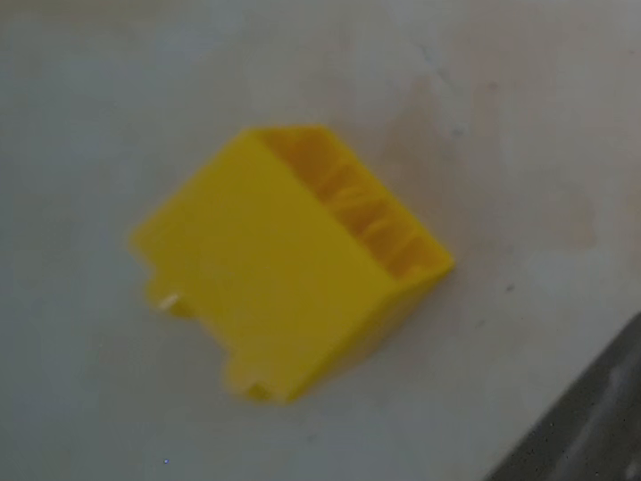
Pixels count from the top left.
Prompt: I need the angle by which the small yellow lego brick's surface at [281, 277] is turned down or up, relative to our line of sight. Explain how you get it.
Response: Normal (right, down, forward): [-0.51, 0.10, -0.85]
Result: Down by 9°

